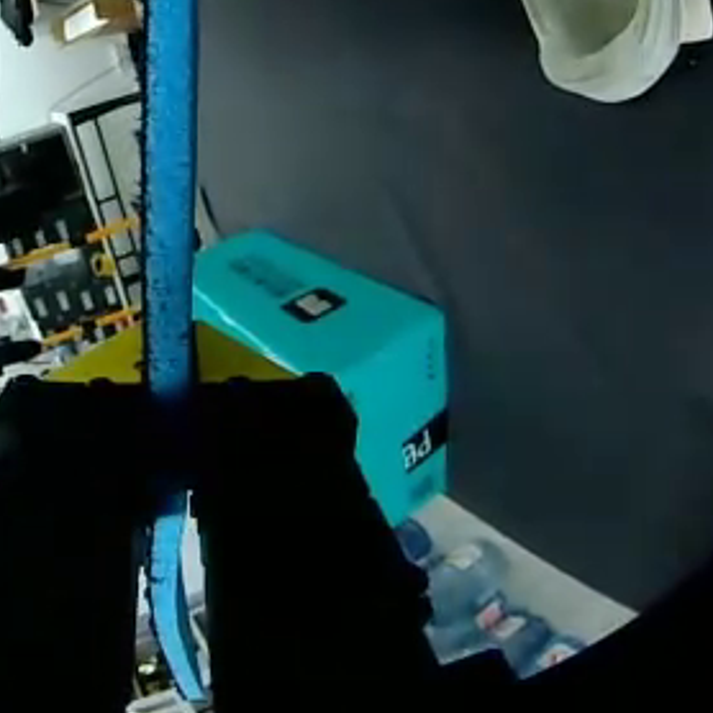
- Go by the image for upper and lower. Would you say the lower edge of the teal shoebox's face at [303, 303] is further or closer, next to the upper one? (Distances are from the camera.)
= Closer
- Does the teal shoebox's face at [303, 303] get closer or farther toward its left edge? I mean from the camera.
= Farther
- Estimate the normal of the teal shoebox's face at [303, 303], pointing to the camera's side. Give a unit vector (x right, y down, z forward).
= x=-0.13, y=-0.79, z=-0.60
